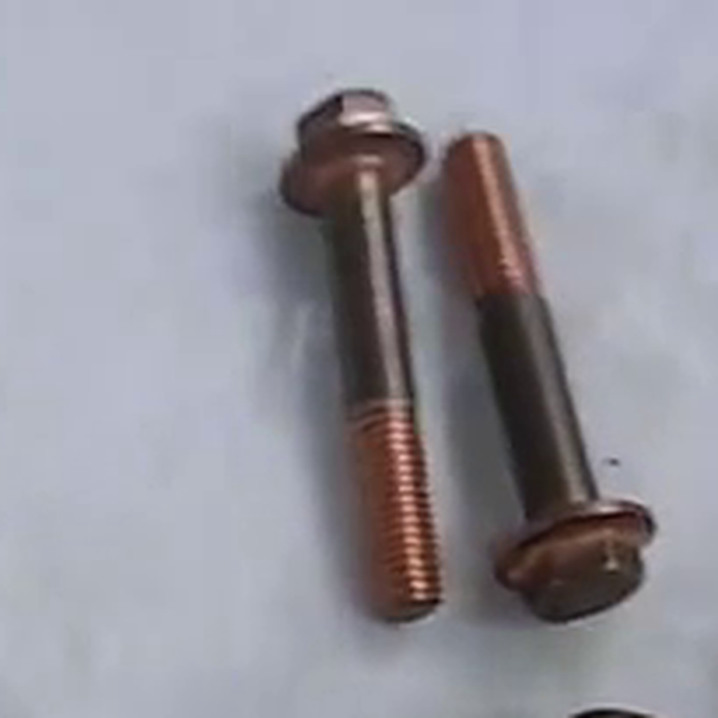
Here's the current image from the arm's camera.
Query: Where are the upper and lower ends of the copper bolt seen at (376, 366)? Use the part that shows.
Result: (341, 92) and (409, 619)
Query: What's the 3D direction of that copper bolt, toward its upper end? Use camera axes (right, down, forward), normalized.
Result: (-0.14, -0.87, 0.48)
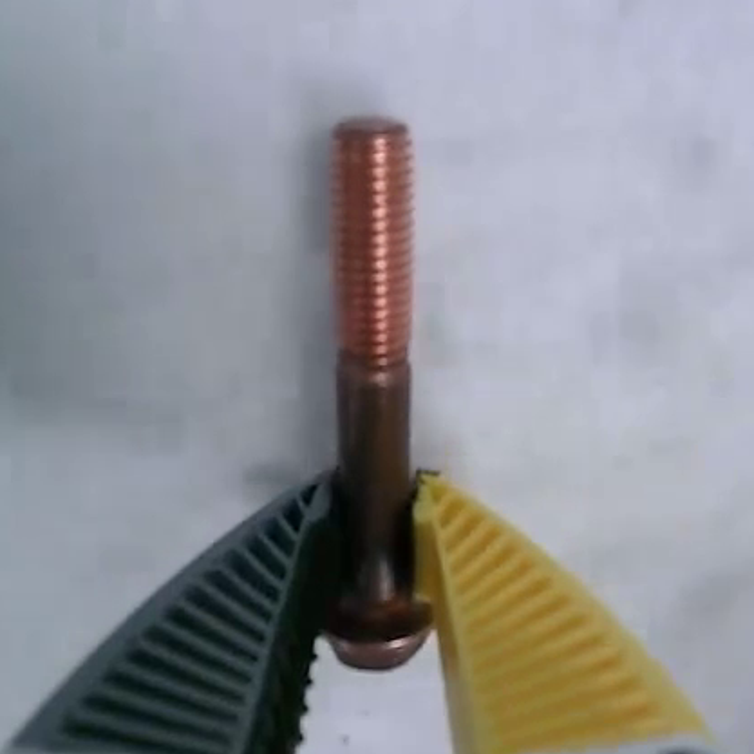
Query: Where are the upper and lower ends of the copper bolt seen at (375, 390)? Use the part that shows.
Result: (371, 118) and (377, 668)
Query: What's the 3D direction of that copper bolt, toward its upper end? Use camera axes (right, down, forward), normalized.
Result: (-0.01, -0.91, -0.41)
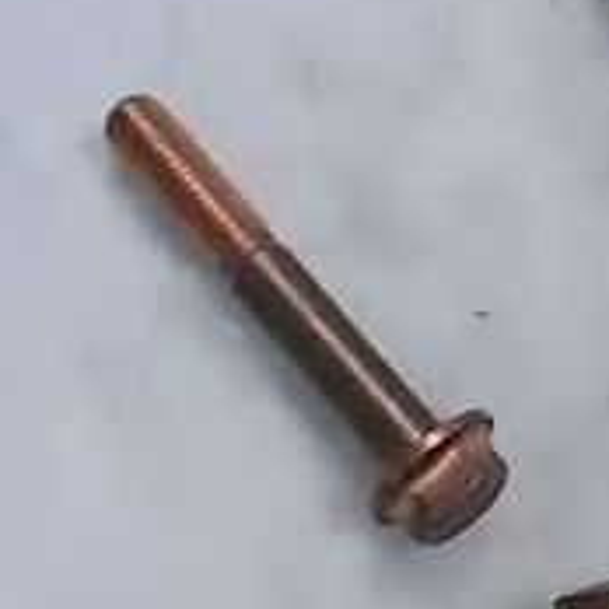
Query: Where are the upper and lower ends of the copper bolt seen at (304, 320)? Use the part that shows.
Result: (120, 102) and (474, 522)
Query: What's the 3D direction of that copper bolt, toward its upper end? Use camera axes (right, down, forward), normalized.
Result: (-0.59, -0.69, 0.41)
